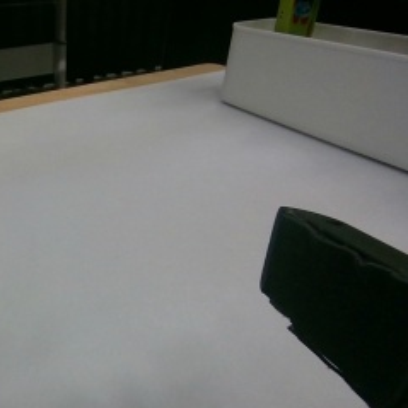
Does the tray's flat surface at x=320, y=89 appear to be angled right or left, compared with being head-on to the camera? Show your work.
Normal (right, down, forward): (-0.68, 0.30, -0.67)
Result: Left
